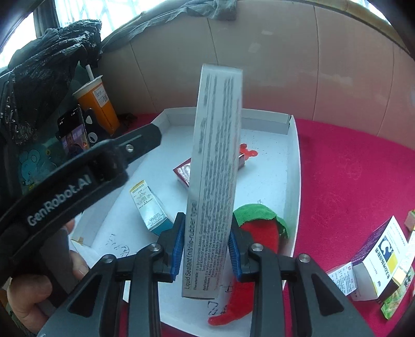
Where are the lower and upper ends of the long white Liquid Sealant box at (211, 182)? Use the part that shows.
(199, 298) and (221, 65)
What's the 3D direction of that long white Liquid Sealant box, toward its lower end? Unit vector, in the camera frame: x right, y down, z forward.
(-0.09, 0.99, 0.06)
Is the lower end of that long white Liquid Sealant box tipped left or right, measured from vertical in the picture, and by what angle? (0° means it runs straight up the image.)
5° left
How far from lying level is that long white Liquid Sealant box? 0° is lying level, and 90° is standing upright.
43°
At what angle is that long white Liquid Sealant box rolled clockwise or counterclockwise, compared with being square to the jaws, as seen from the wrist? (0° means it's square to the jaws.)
5° clockwise
